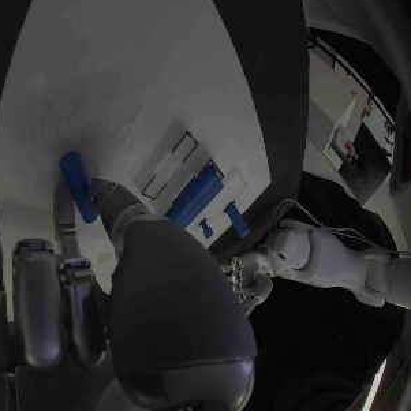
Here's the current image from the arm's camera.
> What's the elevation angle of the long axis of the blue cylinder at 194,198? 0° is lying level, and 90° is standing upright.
3 degrees
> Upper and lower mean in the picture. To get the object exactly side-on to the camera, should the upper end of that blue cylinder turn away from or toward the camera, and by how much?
Turn it away from the camera by 10 degrees
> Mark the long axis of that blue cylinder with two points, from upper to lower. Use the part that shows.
219,172 and 170,222
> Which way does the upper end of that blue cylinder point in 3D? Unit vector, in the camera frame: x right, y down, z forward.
(0.77, -0.62, -0.14)
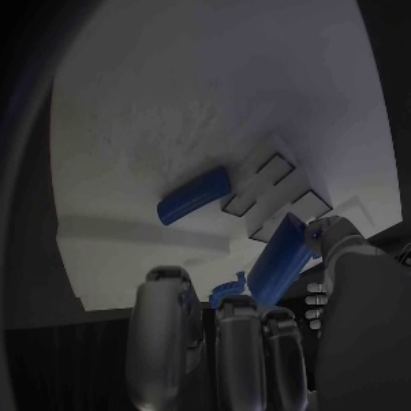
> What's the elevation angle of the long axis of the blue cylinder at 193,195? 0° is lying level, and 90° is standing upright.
2 degrees
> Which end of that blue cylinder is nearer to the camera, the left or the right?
Right
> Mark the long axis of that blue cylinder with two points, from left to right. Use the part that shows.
158,216 and 229,178
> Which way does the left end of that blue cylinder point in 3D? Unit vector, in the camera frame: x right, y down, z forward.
(-0.89, 0.35, 0.30)
